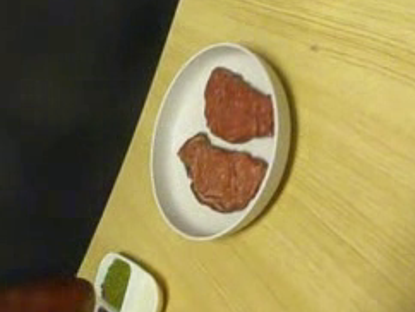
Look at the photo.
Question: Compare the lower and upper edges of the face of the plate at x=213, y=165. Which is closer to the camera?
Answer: lower

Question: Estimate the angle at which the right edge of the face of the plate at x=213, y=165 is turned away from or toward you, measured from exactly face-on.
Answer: toward by 52 deg

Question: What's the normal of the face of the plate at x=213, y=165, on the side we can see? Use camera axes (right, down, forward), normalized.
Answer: (-0.79, -0.12, -0.60)

